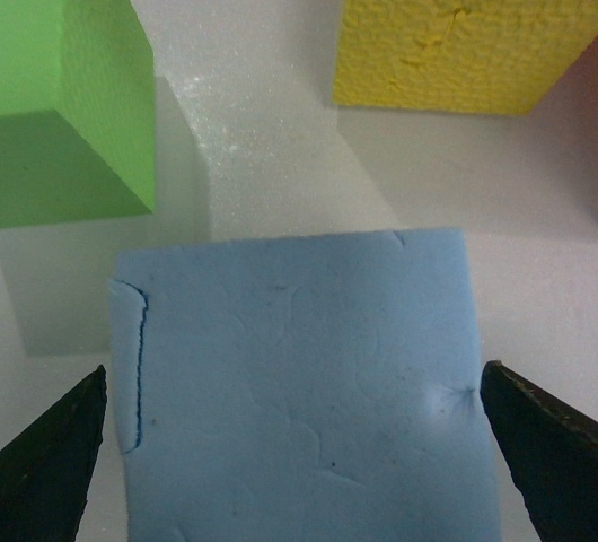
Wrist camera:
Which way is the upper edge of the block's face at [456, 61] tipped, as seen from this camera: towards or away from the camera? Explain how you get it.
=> Normal (right, down, forward): (-0.15, 0.97, -0.18)
Result: towards
